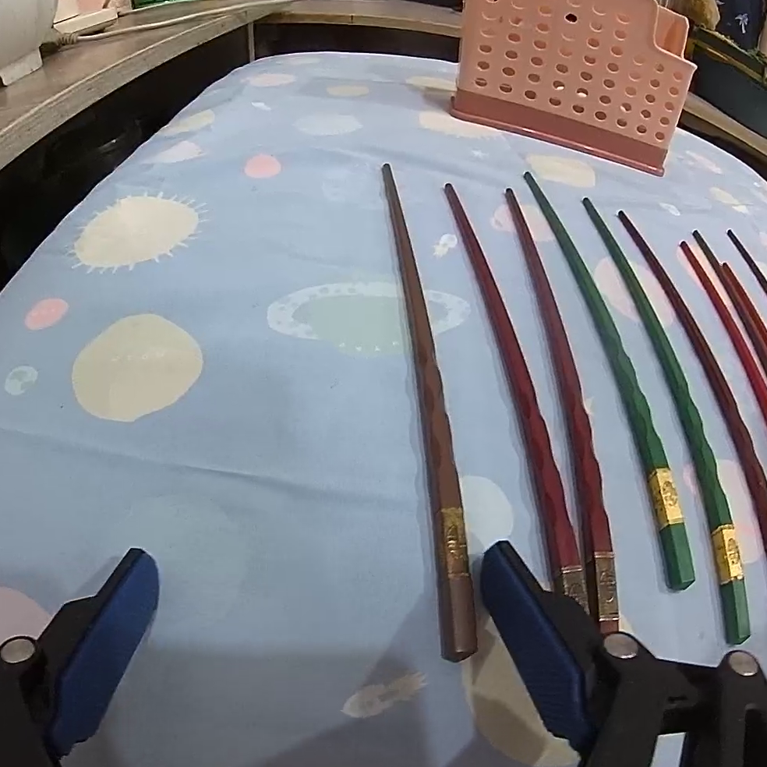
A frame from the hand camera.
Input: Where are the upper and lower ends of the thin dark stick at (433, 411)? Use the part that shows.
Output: (385, 164) and (459, 661)
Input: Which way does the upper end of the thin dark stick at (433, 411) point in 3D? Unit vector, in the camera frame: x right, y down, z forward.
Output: [-0.07, -0.78, 0.62]
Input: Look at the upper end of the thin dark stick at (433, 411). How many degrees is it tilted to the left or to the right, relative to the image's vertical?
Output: Left by 9 degrees.
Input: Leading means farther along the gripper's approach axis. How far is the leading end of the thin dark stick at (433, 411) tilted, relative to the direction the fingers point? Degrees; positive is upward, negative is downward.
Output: 40
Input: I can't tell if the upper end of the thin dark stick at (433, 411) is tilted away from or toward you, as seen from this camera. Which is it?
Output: Away.
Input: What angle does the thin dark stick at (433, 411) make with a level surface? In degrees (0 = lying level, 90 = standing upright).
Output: 0 degrees.
